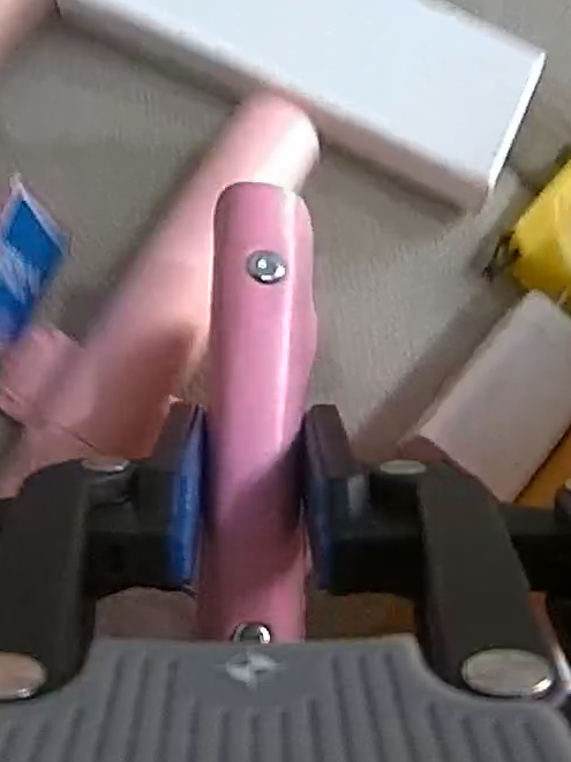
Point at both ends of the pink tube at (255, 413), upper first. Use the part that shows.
(263, 183) and (247, 641)
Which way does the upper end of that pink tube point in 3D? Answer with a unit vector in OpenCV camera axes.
(0.02, -0.96, 0.27)
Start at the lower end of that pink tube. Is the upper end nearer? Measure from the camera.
no
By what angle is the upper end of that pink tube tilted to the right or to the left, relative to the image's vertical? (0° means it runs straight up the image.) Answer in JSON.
{"direction": "right", "degrees": 2}
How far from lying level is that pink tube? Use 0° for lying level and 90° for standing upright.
4 degrees
